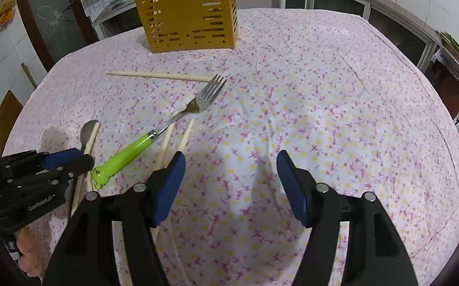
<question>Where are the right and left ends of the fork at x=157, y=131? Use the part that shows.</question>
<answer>x=228, y=82 and x=91, y=182</answer>
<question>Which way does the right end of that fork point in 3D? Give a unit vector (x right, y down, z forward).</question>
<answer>x=0.70, y=-0.63, z=0.35</answer>
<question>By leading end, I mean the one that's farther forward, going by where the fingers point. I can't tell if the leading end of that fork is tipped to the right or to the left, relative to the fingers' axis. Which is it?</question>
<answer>Right.</answer>
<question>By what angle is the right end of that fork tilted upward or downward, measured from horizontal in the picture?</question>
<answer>Up by 36 deg.</answer>
